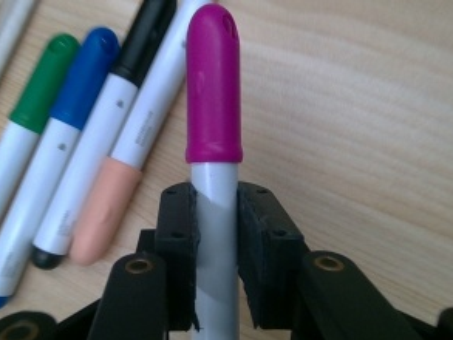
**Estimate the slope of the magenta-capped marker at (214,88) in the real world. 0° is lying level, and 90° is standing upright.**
7°

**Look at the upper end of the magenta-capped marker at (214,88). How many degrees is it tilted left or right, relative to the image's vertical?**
3° left

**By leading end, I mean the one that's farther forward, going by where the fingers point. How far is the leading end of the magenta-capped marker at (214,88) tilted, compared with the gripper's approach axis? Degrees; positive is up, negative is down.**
74

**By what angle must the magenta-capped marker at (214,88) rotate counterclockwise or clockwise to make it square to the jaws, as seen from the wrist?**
turn it 3° clockwise

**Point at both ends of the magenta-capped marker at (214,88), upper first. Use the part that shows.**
(210,5) and (218,162)

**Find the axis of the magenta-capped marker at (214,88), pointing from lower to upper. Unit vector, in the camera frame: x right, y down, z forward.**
x=-0.05, y=-1.00, z=0.01

